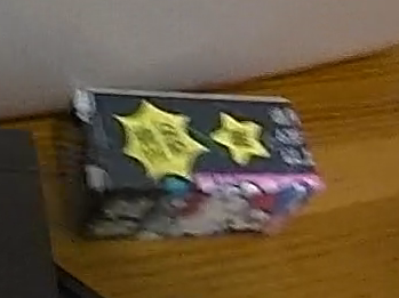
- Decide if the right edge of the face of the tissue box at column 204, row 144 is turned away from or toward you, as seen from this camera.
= away from me
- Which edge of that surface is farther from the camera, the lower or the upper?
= the upper edge
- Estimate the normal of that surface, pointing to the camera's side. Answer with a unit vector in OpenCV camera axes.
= (0.37, -0.55, -0.75)
